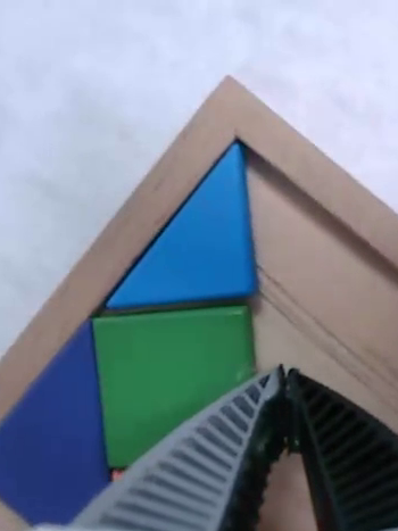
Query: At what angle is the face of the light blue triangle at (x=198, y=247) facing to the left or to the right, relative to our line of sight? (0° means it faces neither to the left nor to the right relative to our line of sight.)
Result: 17 degrees to the left.
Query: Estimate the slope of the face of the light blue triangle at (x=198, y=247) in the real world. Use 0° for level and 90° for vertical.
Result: 4 degrees.
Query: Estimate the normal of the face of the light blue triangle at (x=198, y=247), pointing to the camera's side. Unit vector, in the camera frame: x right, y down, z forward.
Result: (-0.29, 0.01, -0.96)
